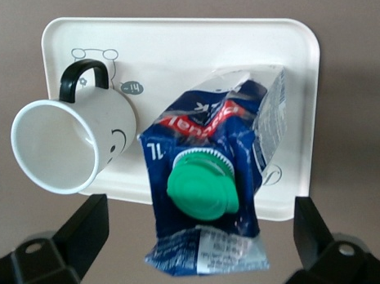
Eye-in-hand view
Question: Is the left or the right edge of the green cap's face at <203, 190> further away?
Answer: left

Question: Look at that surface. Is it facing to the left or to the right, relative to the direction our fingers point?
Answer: left

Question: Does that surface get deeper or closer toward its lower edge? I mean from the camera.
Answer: deeper

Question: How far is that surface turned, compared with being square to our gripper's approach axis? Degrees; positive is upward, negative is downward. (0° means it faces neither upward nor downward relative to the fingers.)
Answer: -11

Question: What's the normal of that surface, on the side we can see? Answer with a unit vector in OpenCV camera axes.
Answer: (-0.40, 0.43, -0.81)

